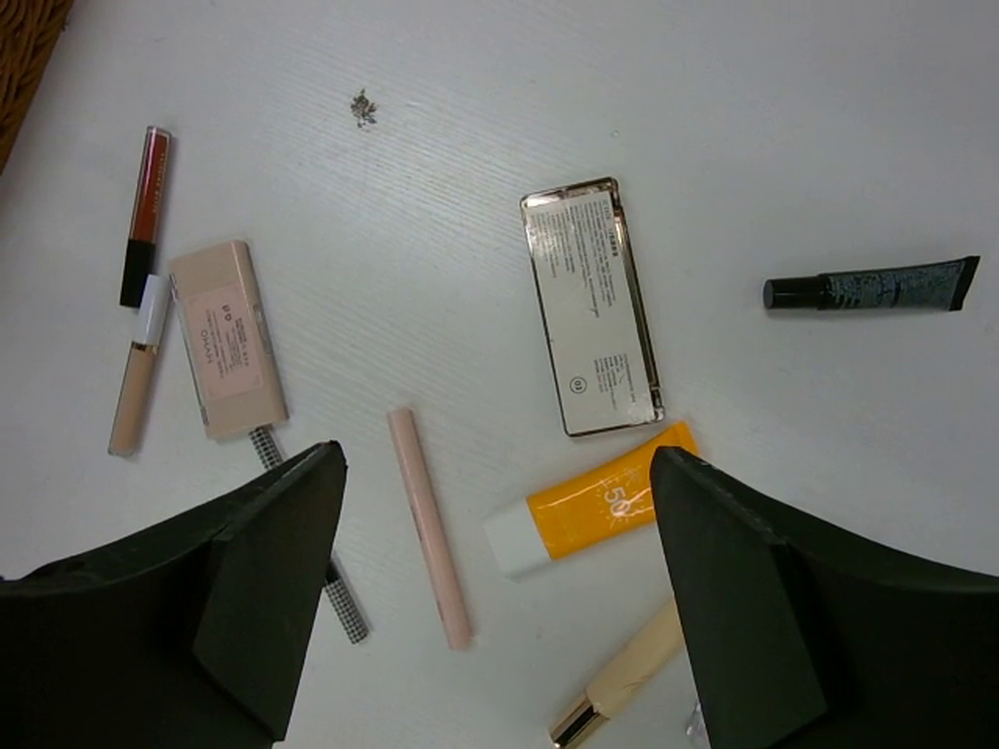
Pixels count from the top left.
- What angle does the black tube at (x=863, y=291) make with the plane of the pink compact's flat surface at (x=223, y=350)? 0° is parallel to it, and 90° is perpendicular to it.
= 2°
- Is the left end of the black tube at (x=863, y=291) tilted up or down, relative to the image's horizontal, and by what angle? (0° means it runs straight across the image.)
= down by 4°
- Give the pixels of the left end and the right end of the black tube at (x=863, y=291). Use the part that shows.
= (x=763, y=297) and (x=979, y=284)
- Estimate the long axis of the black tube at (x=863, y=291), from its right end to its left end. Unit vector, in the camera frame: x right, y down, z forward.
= (-1.00, 0.06, 0.07)
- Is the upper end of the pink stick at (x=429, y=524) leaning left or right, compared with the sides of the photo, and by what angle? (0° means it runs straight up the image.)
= left by 15°
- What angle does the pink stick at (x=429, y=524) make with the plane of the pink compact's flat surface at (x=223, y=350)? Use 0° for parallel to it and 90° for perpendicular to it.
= 0°
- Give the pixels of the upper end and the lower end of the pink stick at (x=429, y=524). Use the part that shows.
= (x=397, y=407) and (x=463, y=650)
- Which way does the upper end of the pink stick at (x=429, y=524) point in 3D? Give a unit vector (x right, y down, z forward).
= (-0.27, -0.96, 0.04)
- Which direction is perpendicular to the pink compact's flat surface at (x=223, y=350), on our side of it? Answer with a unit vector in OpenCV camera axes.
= (-0.10, -0.02, -0.99)
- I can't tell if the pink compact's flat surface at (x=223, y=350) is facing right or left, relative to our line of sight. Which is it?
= left
